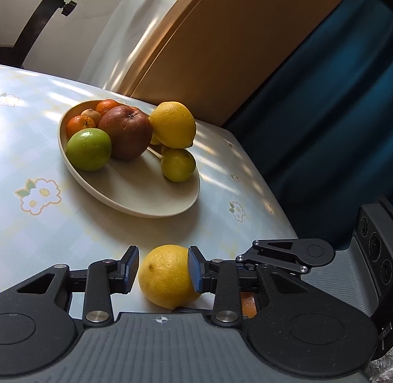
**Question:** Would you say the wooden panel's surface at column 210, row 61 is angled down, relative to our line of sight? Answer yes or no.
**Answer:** Yes

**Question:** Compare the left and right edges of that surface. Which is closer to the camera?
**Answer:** Left

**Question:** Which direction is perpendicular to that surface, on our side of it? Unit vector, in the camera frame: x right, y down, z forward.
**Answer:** [0.37, 0.82, -0.44]

